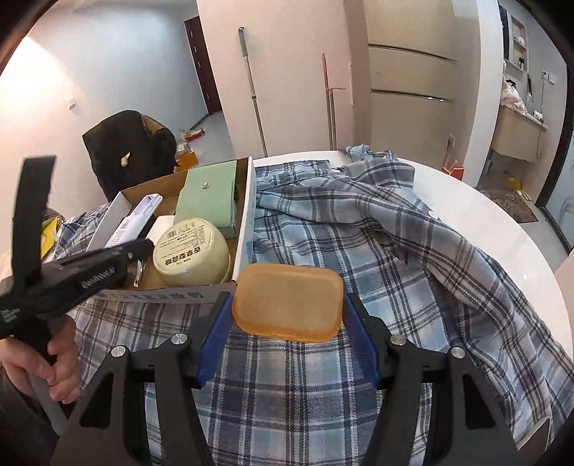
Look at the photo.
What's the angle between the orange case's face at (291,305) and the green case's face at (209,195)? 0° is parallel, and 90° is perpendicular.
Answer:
2°.
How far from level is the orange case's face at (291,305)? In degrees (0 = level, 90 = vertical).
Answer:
15°.
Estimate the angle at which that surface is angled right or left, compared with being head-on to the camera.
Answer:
5° left.
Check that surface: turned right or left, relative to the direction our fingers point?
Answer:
Left.
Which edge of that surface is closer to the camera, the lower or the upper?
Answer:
Lower.
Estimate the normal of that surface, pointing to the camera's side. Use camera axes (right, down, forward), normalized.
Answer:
(-0.10, -0.50, -0.86)
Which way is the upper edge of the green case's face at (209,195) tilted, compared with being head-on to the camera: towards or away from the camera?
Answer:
Away.
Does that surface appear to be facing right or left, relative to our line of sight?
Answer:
Left.
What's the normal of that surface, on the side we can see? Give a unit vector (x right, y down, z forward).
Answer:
(-0.07, -0.51, -0.86)
